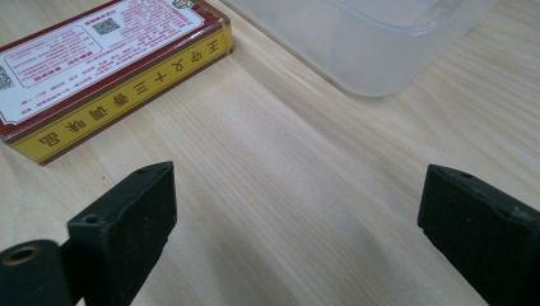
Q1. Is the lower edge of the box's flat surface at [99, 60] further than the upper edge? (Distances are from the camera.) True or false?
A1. False

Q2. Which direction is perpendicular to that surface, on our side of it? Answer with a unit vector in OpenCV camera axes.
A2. [0.04, -0.47, -0.88]

